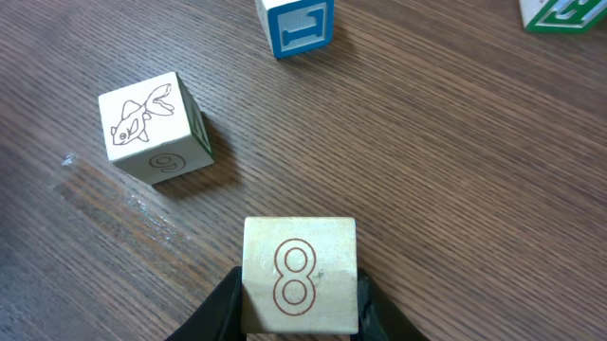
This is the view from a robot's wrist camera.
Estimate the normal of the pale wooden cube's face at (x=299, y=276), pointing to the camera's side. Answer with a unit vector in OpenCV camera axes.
[-0.01, -0.25, -0.97]
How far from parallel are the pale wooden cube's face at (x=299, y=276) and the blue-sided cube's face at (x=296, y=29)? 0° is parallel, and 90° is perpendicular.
85°.
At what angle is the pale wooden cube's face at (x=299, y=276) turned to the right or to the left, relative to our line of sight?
To the left by 1°.
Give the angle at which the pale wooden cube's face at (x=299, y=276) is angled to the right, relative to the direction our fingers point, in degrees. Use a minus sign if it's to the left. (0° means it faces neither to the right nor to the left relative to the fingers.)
-1
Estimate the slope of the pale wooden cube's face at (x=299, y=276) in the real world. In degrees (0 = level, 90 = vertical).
4°.
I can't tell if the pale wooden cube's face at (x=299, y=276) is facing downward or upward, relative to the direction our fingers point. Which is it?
Upward.
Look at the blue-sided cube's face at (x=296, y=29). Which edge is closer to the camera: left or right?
The left edge.
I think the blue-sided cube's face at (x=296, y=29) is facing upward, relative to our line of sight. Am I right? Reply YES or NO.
NO
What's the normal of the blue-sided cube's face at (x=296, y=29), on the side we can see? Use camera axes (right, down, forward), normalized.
[0.31, 0.89, -0.33]
